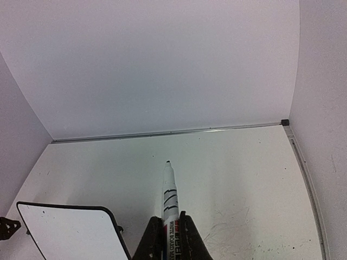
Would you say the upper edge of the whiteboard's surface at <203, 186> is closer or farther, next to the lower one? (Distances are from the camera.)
farther
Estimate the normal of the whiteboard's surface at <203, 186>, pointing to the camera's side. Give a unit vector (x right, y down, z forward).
x=-0.22, y=-0.74, z=-0.63
